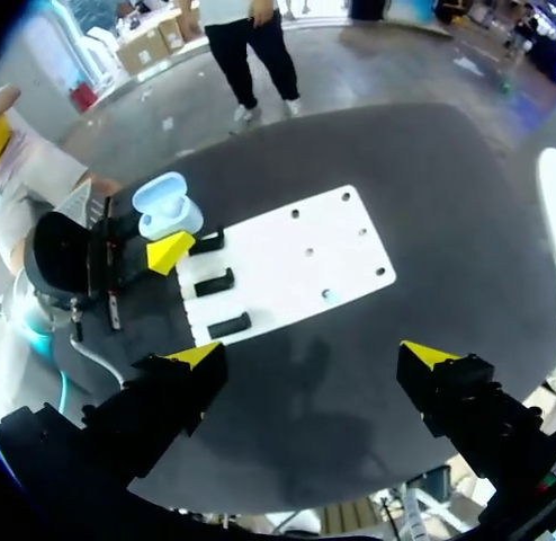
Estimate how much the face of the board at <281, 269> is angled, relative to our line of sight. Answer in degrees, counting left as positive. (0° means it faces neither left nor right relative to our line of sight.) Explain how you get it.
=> Normal (right, down, forward): x=-0.15, y=-0.19, z=-0.97
Result: 8
